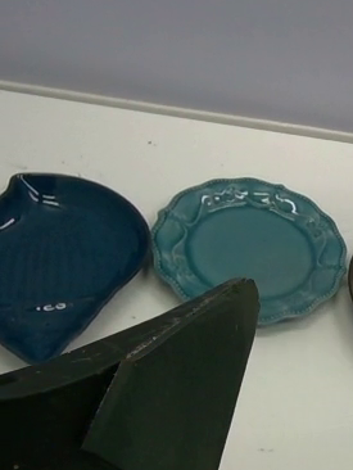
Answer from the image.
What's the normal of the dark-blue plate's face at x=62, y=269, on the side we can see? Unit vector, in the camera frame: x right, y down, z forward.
x=0.04, y=-0.68, z=-0.74
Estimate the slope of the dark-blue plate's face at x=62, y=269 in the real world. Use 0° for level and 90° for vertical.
1 deg
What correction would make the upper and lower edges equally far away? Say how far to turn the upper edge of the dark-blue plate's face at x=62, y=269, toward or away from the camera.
Turn it toward the camera by 40 deg
